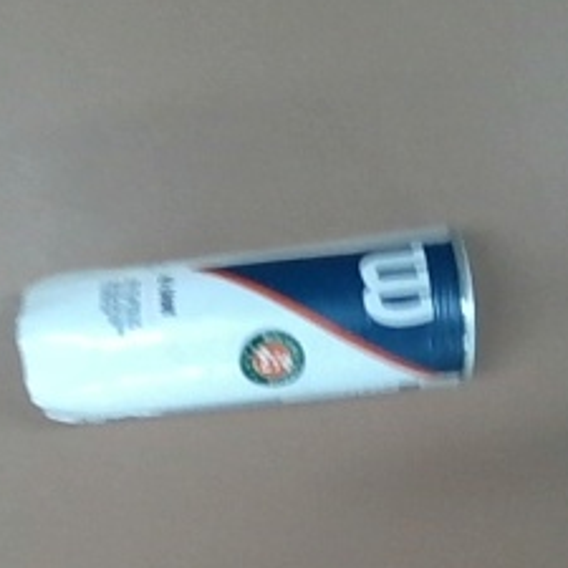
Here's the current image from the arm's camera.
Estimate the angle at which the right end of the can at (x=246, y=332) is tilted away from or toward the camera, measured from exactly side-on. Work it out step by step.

Ends: right (x=473, y=304); left (x=21, y=360)
Axis, left to right (right, down, forward): x=0.99, y=-0.12, z=-0.01
Result: 3 degrees toward.

